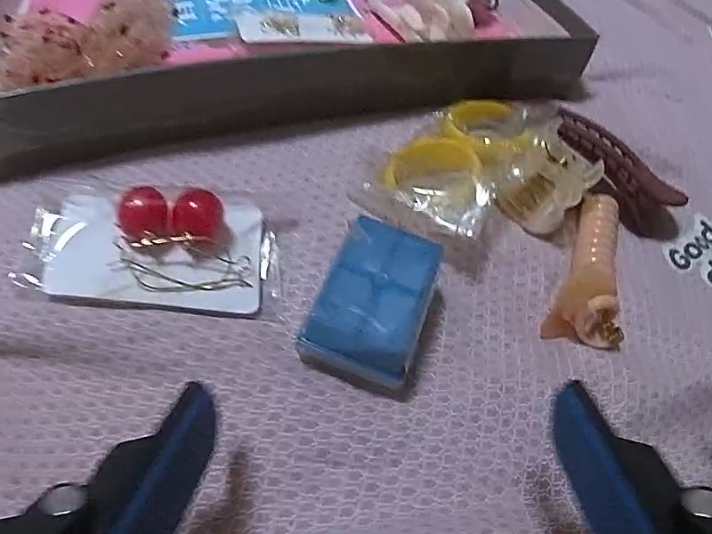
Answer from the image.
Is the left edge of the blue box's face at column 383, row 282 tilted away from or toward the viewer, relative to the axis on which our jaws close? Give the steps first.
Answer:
Normal (right, down, forward): (0.17, -0.55, -0.82)
Line between the fingertips: (1.00, 0.01, -0.03)
Result: toward
